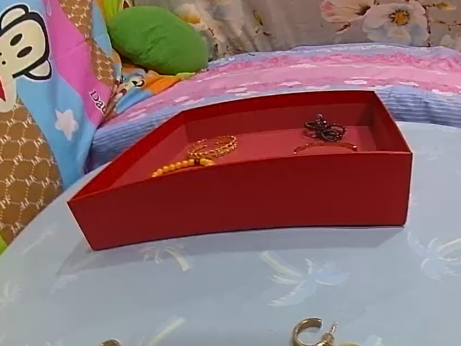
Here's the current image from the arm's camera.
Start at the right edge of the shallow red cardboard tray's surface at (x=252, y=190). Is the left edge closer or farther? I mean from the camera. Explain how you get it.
Normal (right, down, forward): (-0.23, 0.44, -0.86)
Result: farther
